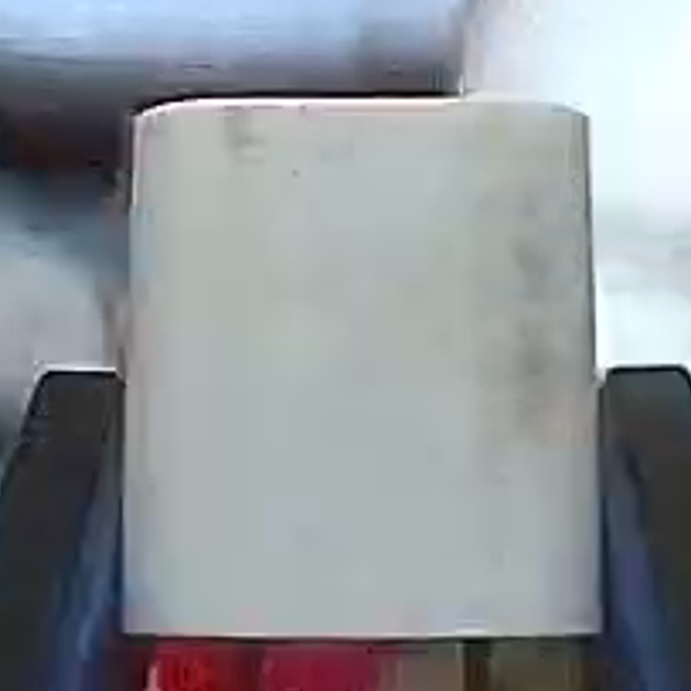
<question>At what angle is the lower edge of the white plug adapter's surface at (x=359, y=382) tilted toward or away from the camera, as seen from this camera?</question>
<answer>Toward by 5 degrees.</answer>
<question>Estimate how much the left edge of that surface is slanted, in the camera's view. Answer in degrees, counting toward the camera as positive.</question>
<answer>1</answer>
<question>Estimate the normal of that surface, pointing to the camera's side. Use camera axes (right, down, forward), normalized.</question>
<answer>(0.00, -0.11, -0.99)</answer>
